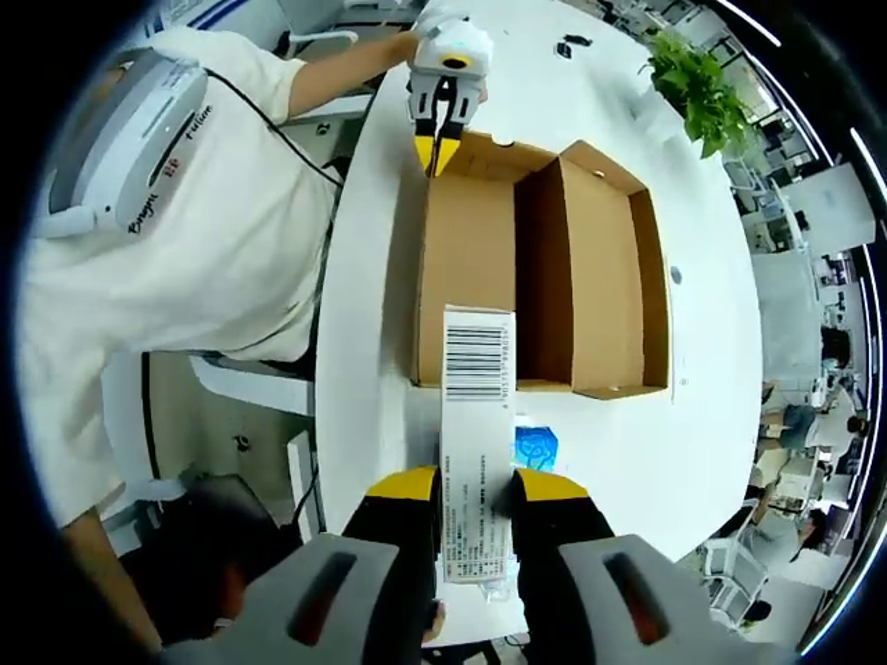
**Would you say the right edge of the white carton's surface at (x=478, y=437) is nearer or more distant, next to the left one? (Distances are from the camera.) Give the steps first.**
Normal (right, down, forward): [0.07, -0.17, -0.98]
Result: More distant.

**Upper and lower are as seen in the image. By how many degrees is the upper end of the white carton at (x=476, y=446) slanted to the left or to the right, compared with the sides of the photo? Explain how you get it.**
Ends: upper (x=479, y=307); lower (x=472, y=583)
Result: 1° right.

